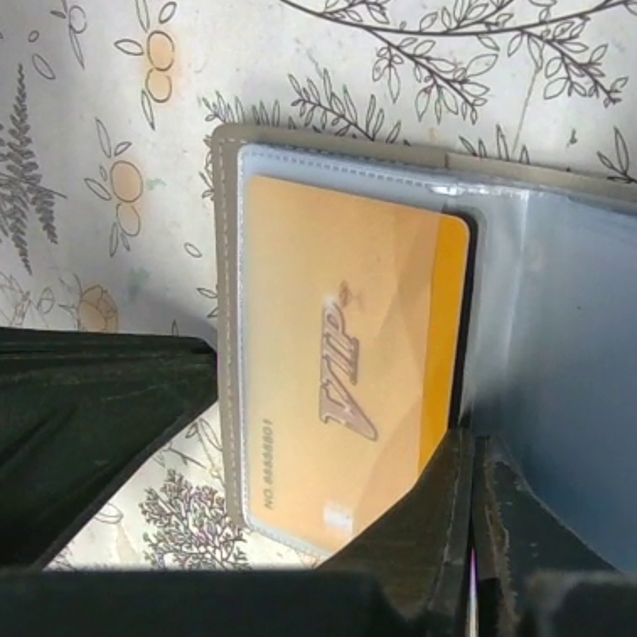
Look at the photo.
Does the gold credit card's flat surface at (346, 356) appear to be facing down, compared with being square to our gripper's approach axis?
nope
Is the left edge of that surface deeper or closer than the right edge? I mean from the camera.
deeper
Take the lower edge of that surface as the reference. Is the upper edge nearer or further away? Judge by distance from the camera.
nearer
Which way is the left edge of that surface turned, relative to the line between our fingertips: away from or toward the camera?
away
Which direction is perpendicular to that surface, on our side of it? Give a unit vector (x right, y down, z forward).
(-0.65, 0.22, -0.73)
